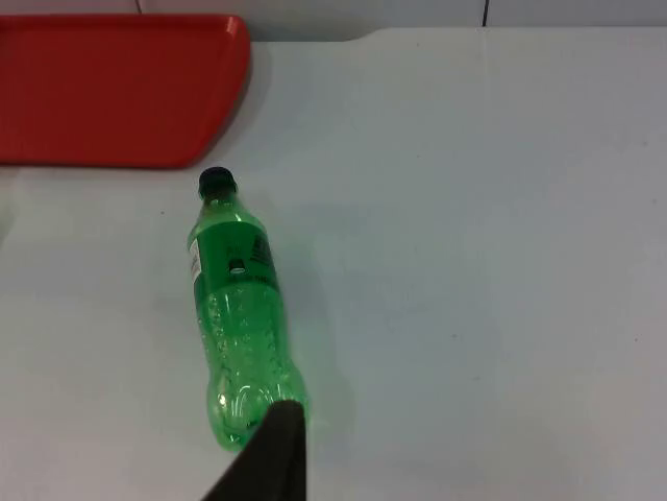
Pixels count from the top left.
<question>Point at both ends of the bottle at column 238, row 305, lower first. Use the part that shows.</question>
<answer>column 258, row 445 and column 218, row 167</answer>
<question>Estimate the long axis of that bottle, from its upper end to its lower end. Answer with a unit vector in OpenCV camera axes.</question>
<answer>(0.21, 0.67, -0.71)</answer>
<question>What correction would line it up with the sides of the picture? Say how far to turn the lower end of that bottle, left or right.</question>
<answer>Turn it left by 8°.</answer>
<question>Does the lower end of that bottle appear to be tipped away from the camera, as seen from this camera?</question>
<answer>No.</answer>
